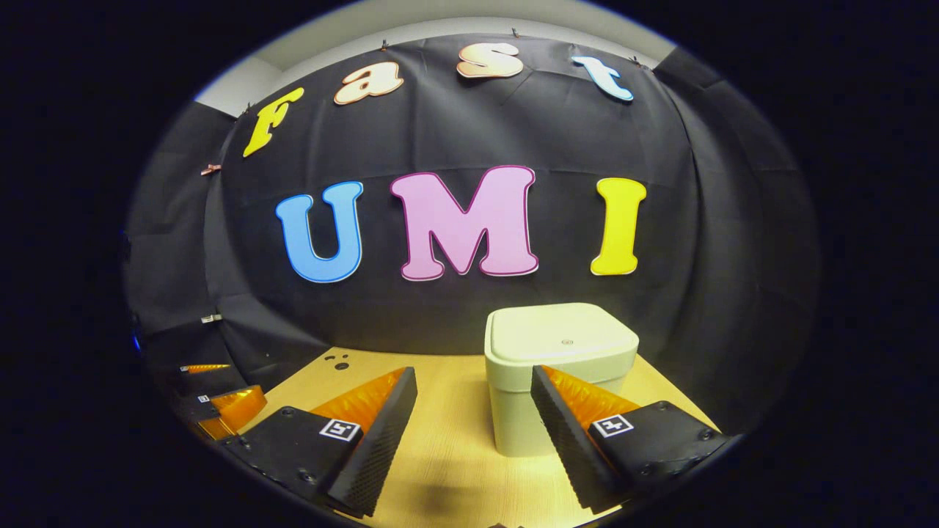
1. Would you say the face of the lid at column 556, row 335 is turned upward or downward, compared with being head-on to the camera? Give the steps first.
Normal (right, down, forward): (-0.10, -0.99, -0.13)
Result: up
